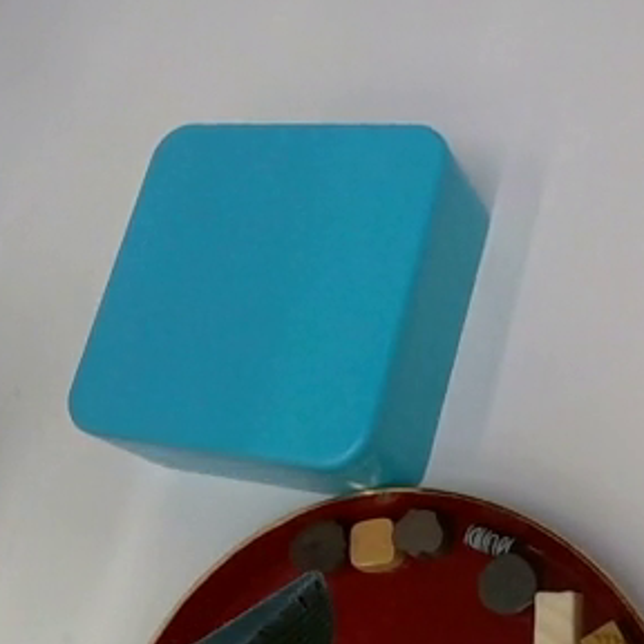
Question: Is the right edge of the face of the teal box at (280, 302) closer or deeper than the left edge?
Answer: Closer

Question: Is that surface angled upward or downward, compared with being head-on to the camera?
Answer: Upward

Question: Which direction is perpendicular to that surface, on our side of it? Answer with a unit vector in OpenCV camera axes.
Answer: x=-0.47, y=-0.43, z=-0.77

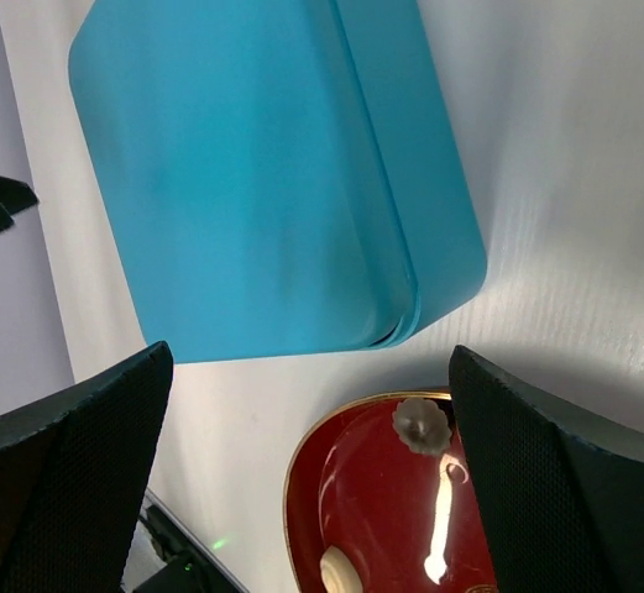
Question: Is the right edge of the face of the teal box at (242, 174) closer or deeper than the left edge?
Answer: Closer

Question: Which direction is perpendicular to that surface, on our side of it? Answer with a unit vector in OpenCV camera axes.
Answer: x=-0.65, y=0.27, z=-0.71

